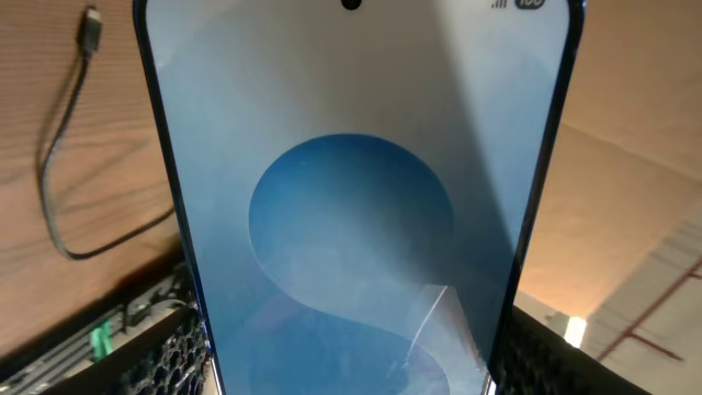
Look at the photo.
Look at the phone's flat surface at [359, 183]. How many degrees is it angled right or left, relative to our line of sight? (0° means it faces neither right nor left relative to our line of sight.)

Left by 4 degrees.

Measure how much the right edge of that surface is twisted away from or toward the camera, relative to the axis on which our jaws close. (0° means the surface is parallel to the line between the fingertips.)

Toward by 4 degrees.

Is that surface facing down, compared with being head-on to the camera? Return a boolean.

True

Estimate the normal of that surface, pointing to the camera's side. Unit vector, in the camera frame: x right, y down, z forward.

(-0.08, 0.38, -0.92)

